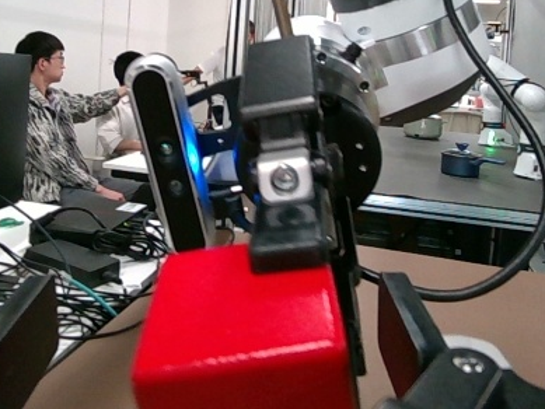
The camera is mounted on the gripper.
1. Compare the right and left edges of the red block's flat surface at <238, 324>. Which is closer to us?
The right edge
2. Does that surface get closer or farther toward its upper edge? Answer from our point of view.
Farther
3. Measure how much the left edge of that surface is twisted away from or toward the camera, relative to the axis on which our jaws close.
10° away from the camera
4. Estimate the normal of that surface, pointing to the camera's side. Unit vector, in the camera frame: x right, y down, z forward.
x=-0.18, y=-0.81, z=-0.56
